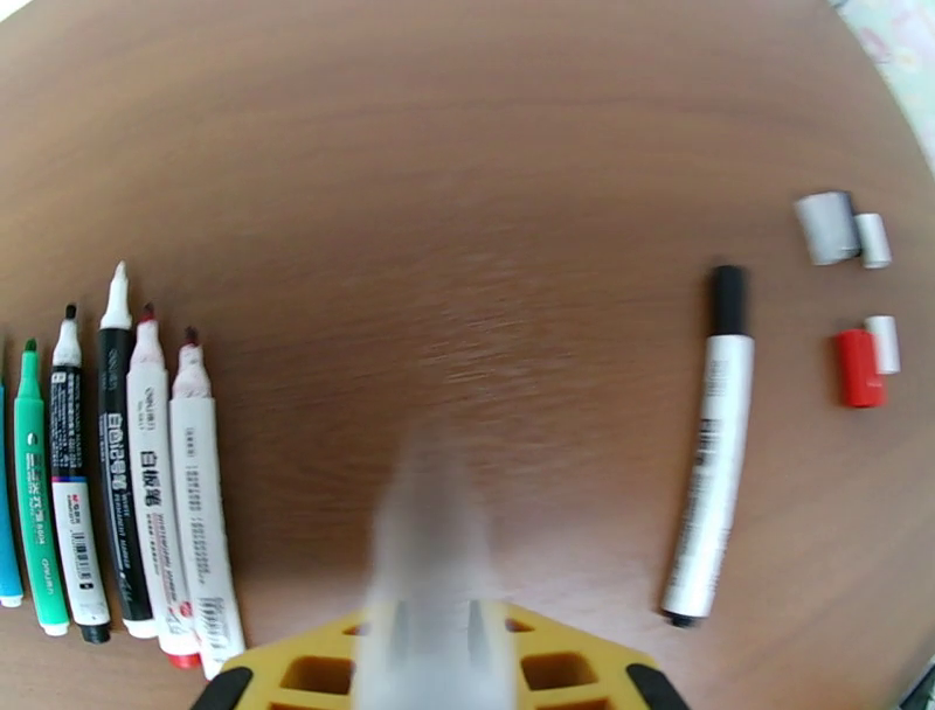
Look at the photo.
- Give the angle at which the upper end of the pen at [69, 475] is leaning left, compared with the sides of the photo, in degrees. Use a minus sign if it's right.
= 5
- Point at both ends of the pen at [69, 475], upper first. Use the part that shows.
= [71, 304] and [98, 643]
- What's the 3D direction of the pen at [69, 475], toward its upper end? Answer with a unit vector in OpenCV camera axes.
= x=-0.12, y=-0.97, z=0.19
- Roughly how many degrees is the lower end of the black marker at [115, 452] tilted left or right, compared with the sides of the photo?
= Right by 3°.
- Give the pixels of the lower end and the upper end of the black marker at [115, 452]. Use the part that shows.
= [144, 638] and [121, 262]
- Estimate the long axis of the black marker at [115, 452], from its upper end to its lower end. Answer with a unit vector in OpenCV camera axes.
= x=0.12, y=0.97, z=-0.20
